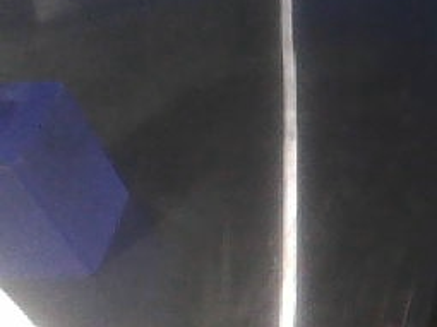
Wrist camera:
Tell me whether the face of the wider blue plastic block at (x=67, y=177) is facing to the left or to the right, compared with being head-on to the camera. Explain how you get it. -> Normal (right, down, forward): (0.86, 0.08, -0.50)
Result: To the right
